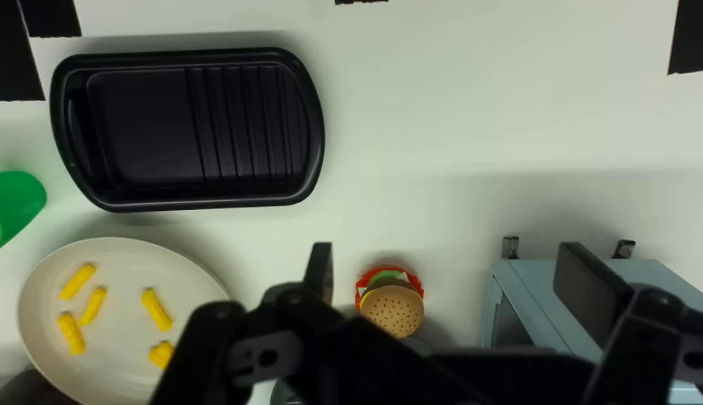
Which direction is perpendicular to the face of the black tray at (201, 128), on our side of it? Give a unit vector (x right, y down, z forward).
[-0.01, 0.36, -0.93]
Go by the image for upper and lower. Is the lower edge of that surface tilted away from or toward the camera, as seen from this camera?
Away
